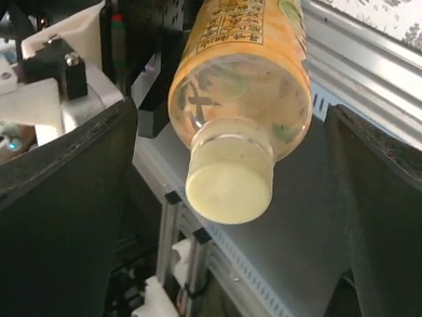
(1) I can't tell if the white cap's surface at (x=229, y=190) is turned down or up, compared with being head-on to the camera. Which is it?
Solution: Down
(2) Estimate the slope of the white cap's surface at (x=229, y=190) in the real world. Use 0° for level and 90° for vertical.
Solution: 45°
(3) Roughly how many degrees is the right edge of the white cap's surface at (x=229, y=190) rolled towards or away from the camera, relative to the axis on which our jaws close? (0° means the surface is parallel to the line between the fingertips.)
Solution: 7° towards
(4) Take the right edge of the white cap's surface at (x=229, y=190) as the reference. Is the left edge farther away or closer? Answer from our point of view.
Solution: Farther away
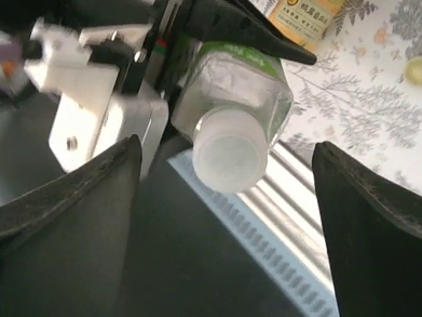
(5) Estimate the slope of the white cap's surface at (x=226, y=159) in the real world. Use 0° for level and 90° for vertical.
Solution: 42°
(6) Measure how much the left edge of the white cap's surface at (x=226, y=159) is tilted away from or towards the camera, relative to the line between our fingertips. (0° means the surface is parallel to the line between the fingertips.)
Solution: 2° towards
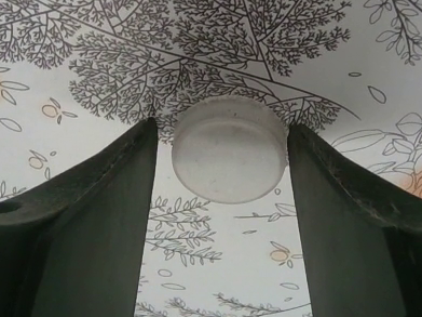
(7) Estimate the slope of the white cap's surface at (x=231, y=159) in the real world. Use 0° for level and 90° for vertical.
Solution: 3°
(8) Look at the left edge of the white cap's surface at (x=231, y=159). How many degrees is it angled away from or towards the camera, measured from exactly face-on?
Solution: 5° away
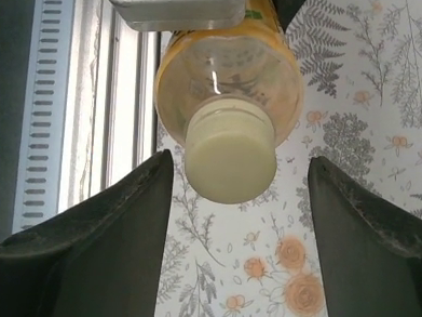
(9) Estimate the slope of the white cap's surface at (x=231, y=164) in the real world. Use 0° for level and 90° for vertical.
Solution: 37°
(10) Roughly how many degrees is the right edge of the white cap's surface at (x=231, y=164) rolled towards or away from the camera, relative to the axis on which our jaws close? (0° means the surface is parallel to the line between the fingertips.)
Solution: 6° away
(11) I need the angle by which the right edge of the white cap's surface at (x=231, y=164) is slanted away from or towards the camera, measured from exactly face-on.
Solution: 5° away
